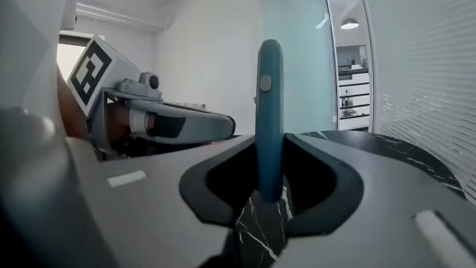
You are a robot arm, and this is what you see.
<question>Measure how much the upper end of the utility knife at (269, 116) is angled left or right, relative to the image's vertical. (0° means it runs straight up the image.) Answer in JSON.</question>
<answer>{"direction": "none", "degrees": 0}</answer>
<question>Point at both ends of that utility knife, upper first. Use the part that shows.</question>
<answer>(270, 39) and (269, 202)</answer>
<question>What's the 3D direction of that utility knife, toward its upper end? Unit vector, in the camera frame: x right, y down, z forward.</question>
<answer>(0.01, -0.98, -0.22)</answer>
